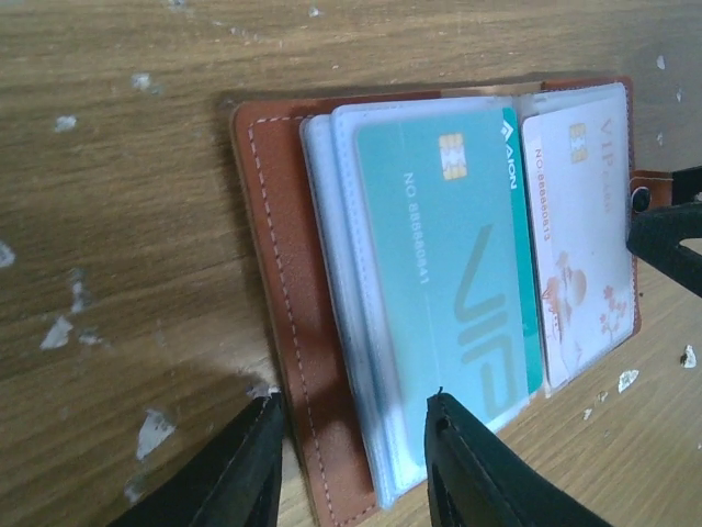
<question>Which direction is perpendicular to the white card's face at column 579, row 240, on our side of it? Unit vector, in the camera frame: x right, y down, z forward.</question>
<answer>(0.53, 0.09, -0.84)</answer>
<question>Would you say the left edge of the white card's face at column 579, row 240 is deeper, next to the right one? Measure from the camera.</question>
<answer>No.</answer>
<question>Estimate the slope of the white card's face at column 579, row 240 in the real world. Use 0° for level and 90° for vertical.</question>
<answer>1°.</answer>
